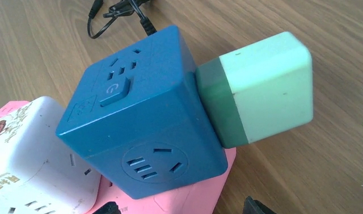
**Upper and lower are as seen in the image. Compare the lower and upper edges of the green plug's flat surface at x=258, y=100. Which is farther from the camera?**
the lower edge

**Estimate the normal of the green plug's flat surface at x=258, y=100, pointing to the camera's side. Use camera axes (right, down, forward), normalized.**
(0.03, 0.57, -0.82)

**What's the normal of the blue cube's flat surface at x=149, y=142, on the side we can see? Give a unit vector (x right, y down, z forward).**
(0.04, 0.60, -0.80)

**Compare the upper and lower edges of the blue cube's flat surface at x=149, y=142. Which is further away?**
the lower edge

